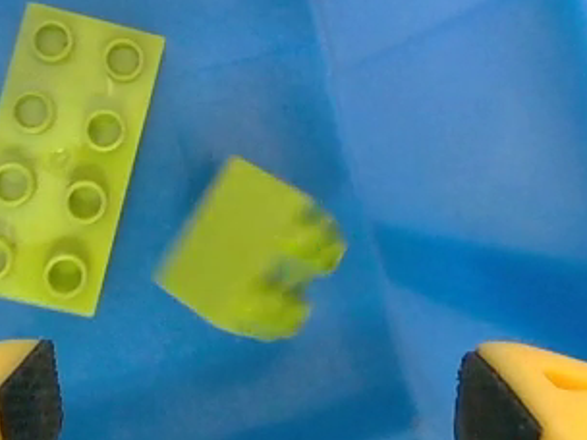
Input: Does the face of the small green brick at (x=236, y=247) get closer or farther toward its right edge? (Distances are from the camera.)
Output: closer
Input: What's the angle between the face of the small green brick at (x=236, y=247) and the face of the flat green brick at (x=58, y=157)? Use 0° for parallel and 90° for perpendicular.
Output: 33°
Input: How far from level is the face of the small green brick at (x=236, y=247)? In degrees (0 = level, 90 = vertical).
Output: 31°
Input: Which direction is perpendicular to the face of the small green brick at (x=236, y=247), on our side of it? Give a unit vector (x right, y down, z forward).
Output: (-0.32, 0.03, -0.95)
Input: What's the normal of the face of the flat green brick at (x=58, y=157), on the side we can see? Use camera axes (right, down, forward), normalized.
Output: (0.25, 0.13, -0.96)
